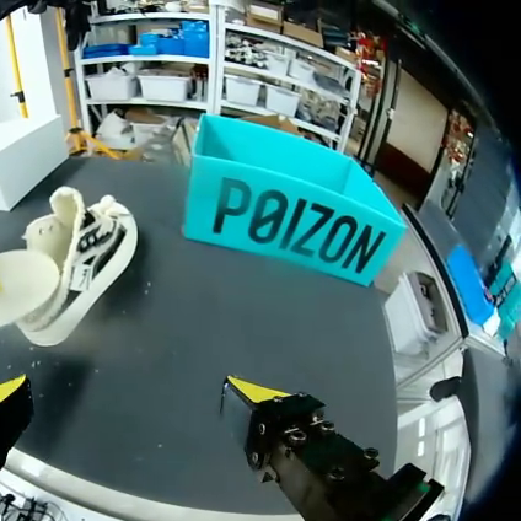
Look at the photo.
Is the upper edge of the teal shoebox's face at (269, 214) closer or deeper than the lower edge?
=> Closer
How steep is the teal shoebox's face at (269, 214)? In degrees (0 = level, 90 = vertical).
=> 90 degrees
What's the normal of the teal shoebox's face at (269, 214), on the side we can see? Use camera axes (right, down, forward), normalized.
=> [0.03, 0.68, -0.73]
